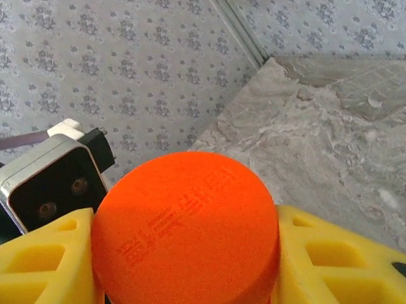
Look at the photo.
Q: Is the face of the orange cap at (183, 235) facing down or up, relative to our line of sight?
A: up
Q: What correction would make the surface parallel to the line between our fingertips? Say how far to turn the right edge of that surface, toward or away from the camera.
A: turn it away from the camera by 4°
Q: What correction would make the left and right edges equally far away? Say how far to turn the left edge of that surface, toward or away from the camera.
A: turn it toward the camera by 6°
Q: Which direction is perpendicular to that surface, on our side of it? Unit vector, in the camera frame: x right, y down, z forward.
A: x=-0.04, y=-0.66, z=-0.75
